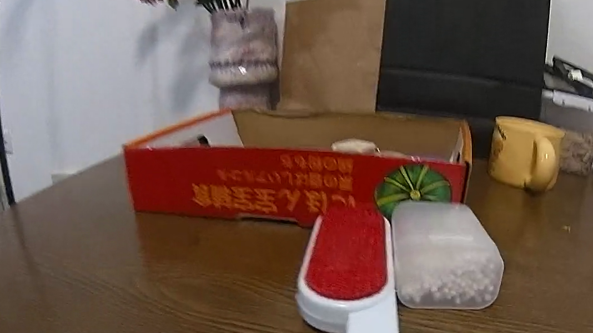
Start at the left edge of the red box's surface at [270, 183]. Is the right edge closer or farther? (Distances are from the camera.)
Closer
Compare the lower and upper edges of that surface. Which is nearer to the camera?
Upper
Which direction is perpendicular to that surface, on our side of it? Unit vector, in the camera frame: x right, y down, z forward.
(-0.35, 0.31, -0.88)
